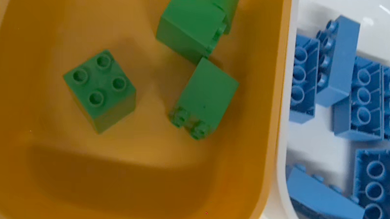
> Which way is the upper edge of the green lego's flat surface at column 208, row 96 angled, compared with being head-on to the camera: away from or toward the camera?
away
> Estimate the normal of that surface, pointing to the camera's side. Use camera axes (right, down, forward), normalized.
(0.22, -0.28, -0.93)
